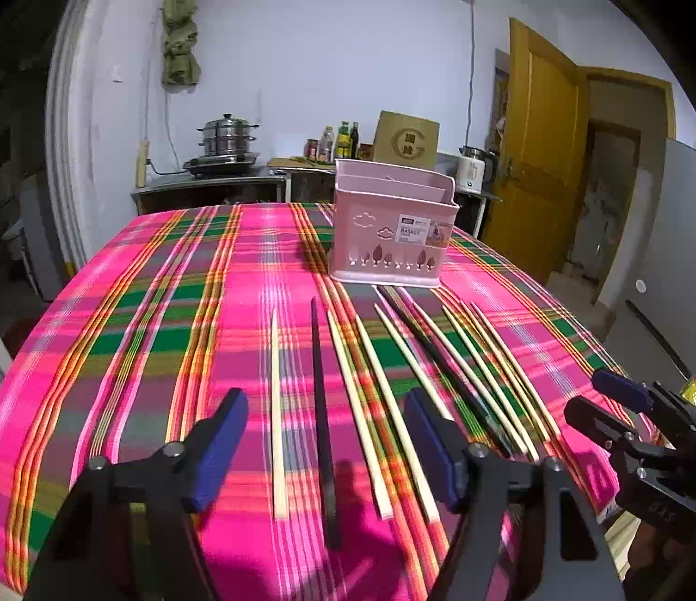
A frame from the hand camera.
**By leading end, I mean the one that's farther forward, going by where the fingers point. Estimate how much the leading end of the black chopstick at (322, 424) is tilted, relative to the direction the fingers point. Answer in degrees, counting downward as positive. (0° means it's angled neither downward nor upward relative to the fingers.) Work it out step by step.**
Ends: upper (312, 297); lower (332, 549)
Axis, lower to upper (right, down, forward): x=-0.14, y=-0.55, z=0.83
Fingers: x=-0.09, y=-0.21, z=0.97
Result: -21

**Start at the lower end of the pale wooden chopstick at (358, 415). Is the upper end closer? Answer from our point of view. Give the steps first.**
Ends: upper (328, 310); lower (388, 518)
Axis, lower to upper (right, down, forward): x=-0.22, y=-0.54, z=0.81
Result: no

